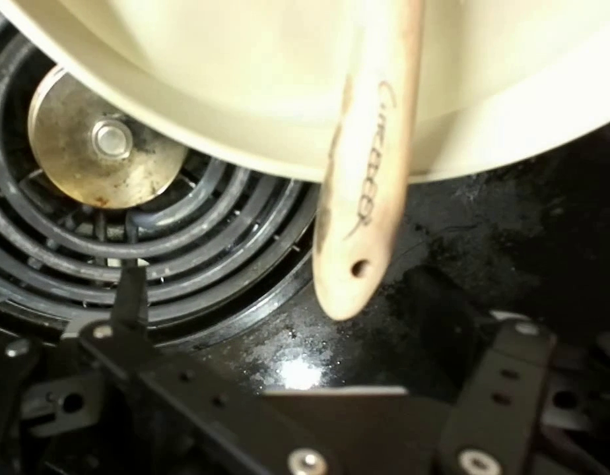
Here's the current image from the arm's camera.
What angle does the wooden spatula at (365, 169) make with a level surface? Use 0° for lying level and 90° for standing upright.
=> 12 degrees
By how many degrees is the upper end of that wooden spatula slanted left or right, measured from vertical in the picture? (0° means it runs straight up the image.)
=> right by 10 degrees
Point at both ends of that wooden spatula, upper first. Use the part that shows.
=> (394, 0) and (339, 320)
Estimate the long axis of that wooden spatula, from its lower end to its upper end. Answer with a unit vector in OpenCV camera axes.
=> [0.13, -0.96, -0.25]
